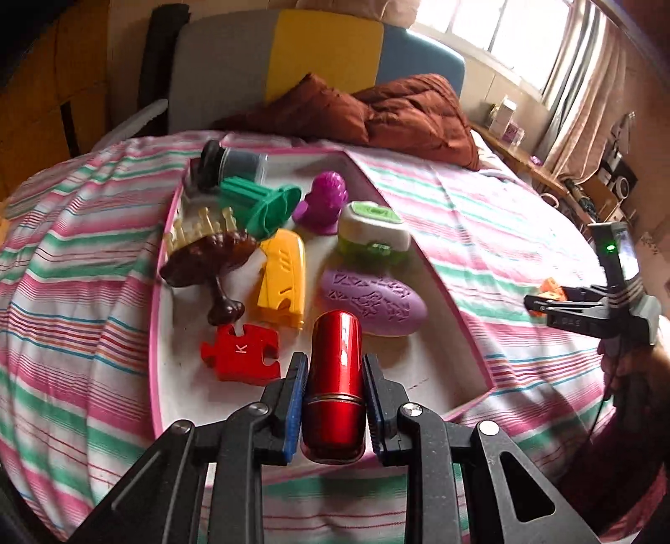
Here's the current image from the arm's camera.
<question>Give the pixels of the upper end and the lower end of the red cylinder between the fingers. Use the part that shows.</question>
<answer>(x=336, y=310) and (x=333, y=464)</answer>
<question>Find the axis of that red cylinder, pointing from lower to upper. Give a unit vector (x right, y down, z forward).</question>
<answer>[0.02, -0.66, 0.75]</answer>
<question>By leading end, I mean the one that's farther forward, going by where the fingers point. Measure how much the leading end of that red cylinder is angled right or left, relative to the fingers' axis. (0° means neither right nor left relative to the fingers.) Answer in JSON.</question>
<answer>{"direction": "right", "degrees": 2}</answer>
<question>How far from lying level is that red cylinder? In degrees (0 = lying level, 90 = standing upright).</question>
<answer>8 degrees</answer>
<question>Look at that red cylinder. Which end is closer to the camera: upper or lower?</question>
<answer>lower</answer>
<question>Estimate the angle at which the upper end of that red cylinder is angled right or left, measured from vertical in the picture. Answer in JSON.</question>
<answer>{"direction": "right", "degrees": 1}</answer>
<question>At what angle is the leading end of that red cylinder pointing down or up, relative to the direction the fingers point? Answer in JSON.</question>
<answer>{"direction": "up", "degrees": 30}</answer>
